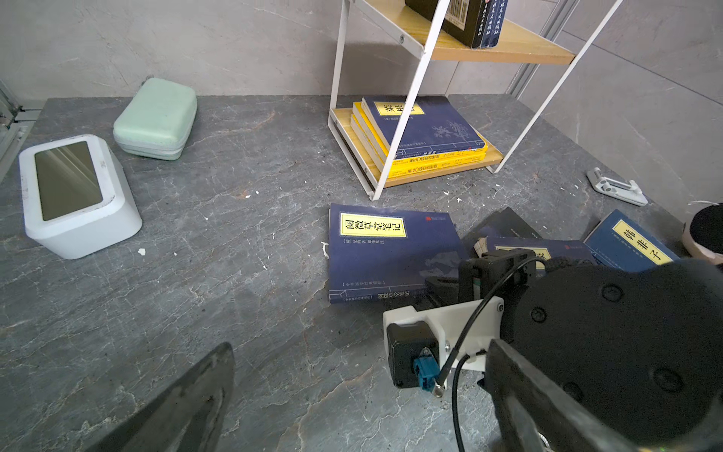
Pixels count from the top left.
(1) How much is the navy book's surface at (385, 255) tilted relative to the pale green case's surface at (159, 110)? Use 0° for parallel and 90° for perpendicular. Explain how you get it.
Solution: Normal (right, down, forward): [0.15, -0.61, -0.78]
Other normal: [0.39, -0.66, -0.64]
Result: 17°.
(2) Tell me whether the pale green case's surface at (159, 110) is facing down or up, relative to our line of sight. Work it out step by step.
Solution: Normal (right, down, forward): [0.39, -0.66, -0.64]
Result: Up.
